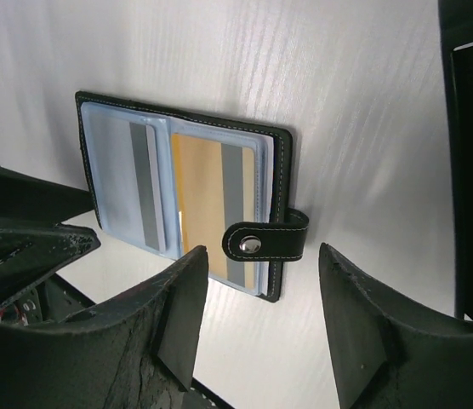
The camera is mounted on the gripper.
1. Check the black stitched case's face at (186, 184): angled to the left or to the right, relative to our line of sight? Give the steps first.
Normal (right, down, forward): (-0.56, 0.35, -0.75)
Result: to the left
